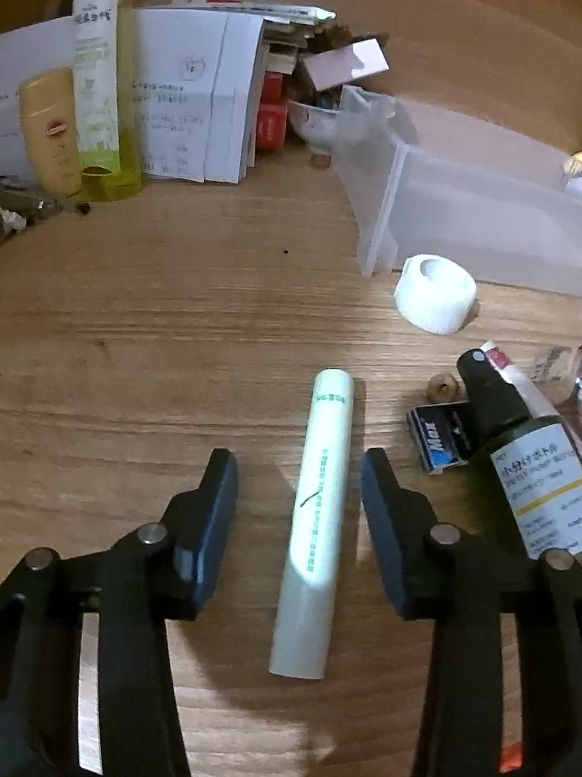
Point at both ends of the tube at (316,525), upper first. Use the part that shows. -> (334,369) and (295,677)
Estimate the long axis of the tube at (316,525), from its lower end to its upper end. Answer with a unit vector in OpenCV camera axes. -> x=0.14, y=-0.81, z=0.57
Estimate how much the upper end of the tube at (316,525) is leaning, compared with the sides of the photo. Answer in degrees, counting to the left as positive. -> -7
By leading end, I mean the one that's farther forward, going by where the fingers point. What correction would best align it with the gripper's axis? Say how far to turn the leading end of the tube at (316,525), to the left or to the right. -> Turn it 9° to the left.
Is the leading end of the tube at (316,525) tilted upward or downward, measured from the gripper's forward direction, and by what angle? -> 35° upward.
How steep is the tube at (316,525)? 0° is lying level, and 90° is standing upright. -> 2°.
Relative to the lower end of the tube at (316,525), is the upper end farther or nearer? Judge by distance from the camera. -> Farther.
